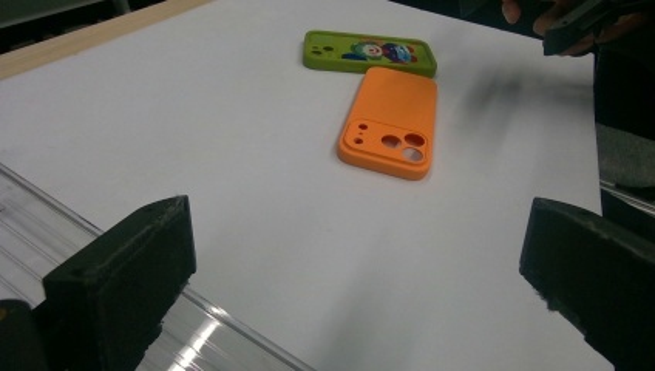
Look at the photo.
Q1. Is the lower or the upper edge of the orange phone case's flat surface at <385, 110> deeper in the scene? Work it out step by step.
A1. Normal (right, down, forward): x=0.13, y=-0.68, z=-0.72
Result: the upper edge

